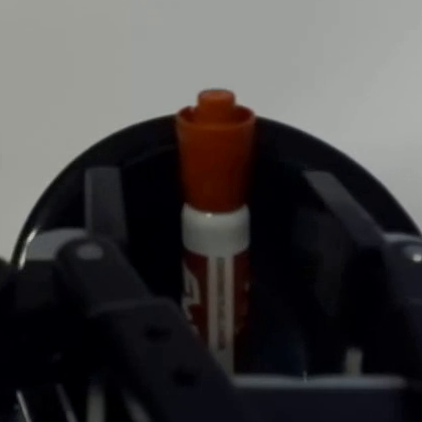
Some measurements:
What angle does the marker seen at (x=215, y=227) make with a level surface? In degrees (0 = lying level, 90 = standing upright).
42°

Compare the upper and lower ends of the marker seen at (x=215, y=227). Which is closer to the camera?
upper

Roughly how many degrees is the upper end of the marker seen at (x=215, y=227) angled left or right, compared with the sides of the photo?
0°

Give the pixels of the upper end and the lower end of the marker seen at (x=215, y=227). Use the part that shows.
(x=215, y=89) and (x=215, y=371)

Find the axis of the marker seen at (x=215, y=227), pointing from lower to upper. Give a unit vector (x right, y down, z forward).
(0.01, -0.93, -0.38)

